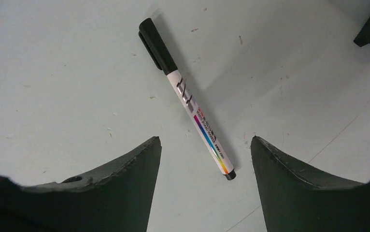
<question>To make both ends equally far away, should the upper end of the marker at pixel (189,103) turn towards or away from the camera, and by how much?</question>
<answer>Turn it 5° away from the camera</answer>
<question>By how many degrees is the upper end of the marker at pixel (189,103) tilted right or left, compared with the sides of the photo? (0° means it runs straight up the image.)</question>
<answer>30° left</answer>
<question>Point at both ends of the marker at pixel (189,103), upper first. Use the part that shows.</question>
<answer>(141,21) and (233,178)</answer>
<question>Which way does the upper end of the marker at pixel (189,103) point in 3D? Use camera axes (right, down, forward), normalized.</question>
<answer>x=-0.51, y=-0.85, z=-0.12</answer>
